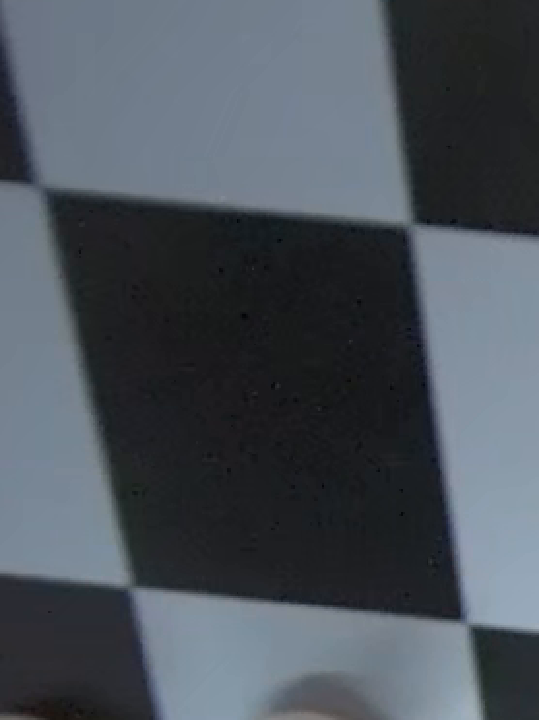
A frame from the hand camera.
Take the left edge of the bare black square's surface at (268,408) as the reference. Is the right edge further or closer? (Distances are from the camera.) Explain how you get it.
Normal (right, down, forward): [-0.64, 0.11, -0.76]
Result: closer

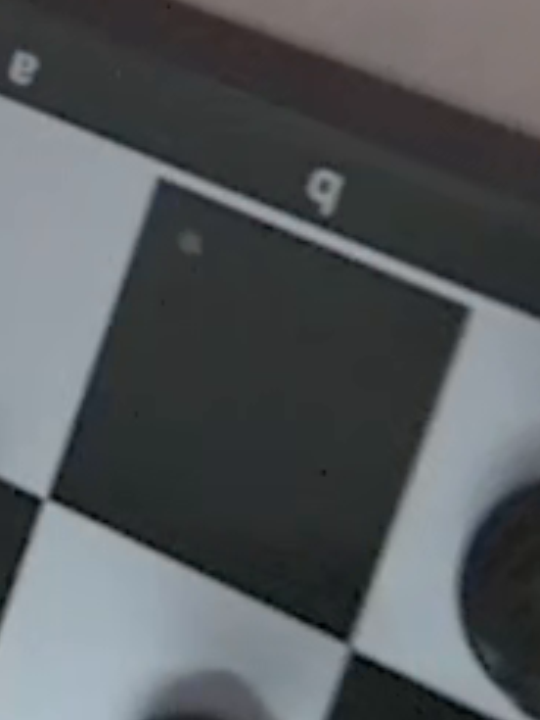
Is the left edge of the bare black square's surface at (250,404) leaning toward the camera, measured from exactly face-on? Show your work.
Normal (right, down, forward): [-0.19, 0.07, -0.98]
Result: no

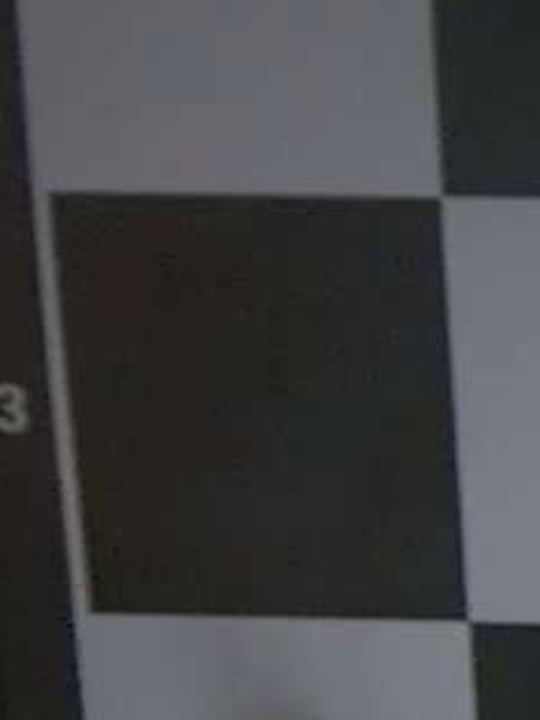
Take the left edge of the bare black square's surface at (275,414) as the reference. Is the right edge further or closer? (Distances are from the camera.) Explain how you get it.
Normal (right, down, forward): [-0.60, 0.01, -0.80]
Result: closer

